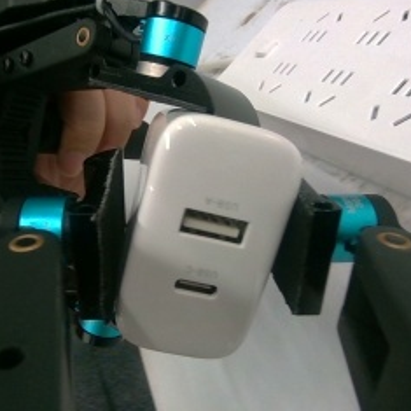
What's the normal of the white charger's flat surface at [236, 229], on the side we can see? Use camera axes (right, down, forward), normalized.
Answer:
x=0.17, y=0.29, z=-0.94
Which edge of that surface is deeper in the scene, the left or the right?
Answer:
the right edge
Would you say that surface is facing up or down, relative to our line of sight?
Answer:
down
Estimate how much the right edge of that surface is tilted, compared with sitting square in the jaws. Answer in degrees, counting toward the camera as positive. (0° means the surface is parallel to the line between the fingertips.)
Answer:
-3
